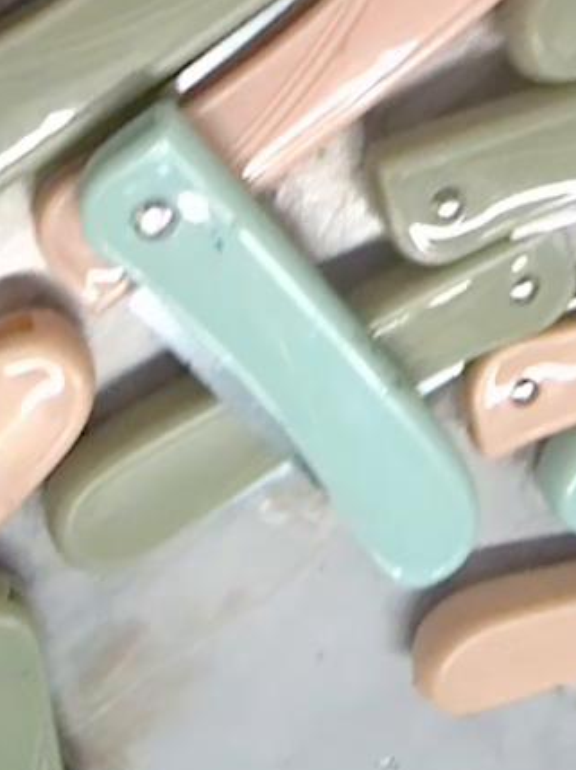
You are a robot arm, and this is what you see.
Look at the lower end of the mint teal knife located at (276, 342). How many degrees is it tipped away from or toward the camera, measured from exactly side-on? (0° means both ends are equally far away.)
35 degrees away from the camera.

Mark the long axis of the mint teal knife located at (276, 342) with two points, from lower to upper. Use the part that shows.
(465, 557) and (103, 144)

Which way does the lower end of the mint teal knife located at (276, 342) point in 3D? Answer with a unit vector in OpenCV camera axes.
(0.58, 0.58, 0.57)

